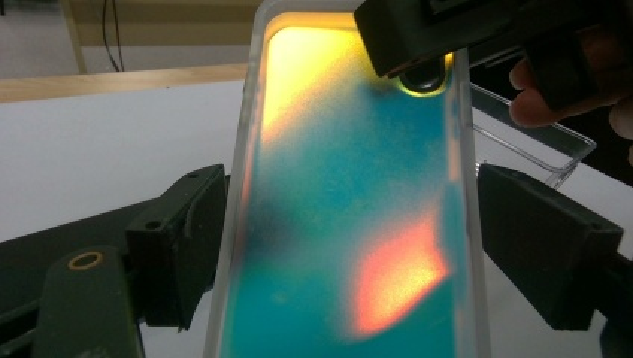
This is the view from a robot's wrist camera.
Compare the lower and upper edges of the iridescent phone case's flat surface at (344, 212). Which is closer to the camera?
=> Lower.
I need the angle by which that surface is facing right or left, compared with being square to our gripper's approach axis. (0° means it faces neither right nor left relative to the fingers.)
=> 2 degrees left.
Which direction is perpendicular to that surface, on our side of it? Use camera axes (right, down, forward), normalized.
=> x=-0.02, y=-0.28, z=-0.96
